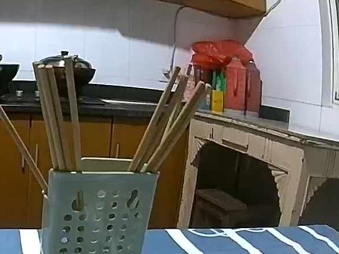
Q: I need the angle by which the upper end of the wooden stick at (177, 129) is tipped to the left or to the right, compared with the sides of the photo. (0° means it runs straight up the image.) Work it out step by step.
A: Ends: upper (205, 83); lower (146, 175)
Result: 33° to the right.
